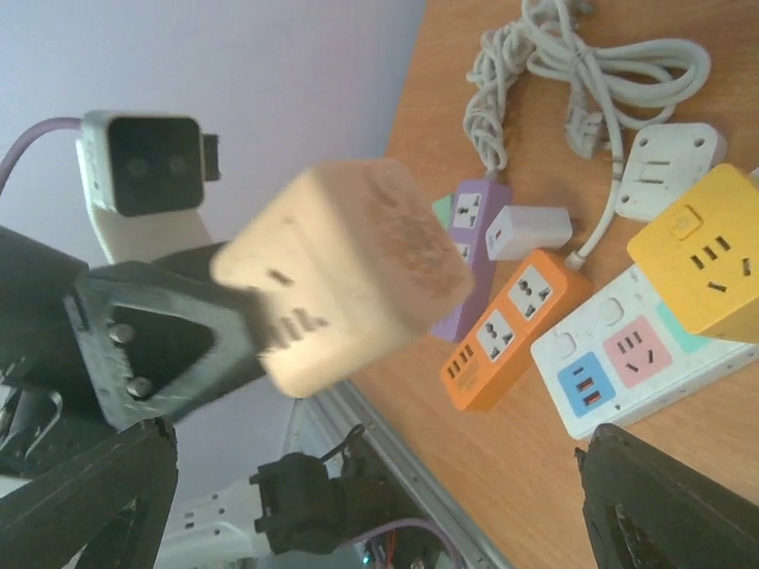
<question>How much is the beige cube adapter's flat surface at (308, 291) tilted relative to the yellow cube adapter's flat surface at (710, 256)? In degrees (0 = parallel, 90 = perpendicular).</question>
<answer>37°.</answer>
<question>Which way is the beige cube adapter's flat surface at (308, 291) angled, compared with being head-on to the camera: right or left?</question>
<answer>Left.</answer>
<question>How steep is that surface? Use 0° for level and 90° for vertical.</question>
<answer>37°.</answer>
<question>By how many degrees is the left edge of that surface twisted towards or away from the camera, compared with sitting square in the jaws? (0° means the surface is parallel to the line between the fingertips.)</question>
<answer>29° away.</answer>
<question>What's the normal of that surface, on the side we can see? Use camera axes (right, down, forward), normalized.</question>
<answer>(-0.49, 0.24, -0.84)</answer>
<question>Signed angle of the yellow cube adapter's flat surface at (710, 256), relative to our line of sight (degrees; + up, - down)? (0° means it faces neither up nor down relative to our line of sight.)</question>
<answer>10</answer>
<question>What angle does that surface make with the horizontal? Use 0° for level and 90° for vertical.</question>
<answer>2°.</answer>
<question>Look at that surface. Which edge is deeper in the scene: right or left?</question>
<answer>Left.</answer>
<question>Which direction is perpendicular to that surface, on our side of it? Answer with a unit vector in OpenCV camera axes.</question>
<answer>(-0.87, -0.13, -0.47)</answer>
